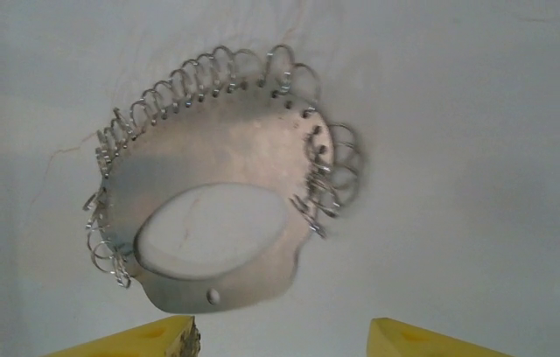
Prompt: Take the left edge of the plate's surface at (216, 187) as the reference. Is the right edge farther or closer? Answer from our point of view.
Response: closer

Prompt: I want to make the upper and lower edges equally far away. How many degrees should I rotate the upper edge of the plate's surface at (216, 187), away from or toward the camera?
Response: turn it toward the camera by 1 degree

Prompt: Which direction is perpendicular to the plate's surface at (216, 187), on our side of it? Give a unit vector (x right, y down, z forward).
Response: x=-0.51, y=-0.04, z=-0.86

